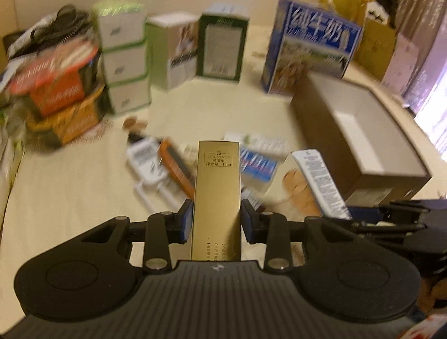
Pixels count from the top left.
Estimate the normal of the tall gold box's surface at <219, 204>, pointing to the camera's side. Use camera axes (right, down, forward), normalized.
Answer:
[0.03, -0.47, -0.88]
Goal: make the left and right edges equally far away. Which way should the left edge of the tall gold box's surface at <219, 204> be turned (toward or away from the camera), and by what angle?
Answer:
Turn it away from the camera by 1°.
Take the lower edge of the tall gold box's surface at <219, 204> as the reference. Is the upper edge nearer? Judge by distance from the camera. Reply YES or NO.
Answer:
NO
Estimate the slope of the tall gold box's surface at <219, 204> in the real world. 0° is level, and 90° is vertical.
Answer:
11°.
